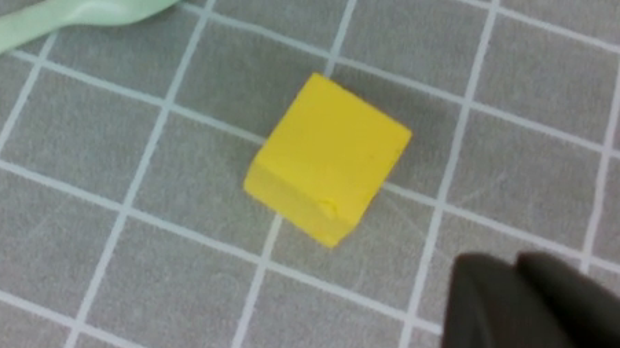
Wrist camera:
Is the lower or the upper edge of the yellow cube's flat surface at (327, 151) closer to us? the lower edge
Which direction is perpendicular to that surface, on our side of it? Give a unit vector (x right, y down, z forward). (0.17, -0.27, -0.95)
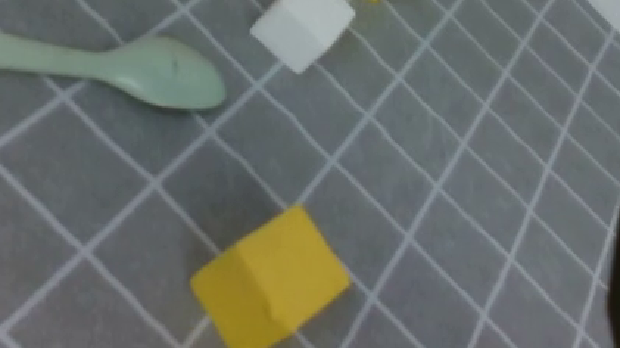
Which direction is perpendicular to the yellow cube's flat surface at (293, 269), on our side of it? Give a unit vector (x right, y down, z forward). (0.54, -0.43, -0.72)
